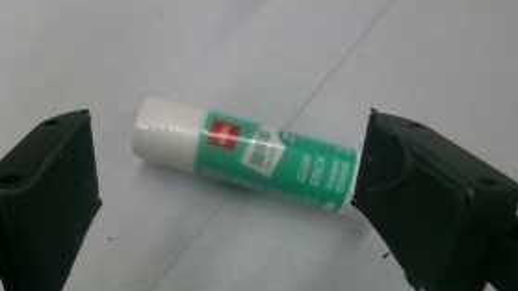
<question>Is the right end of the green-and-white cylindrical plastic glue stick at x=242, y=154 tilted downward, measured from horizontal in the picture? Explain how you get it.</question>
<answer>Ends: right x=353, y=185; left x=136, y=124
Result: yes</answer>
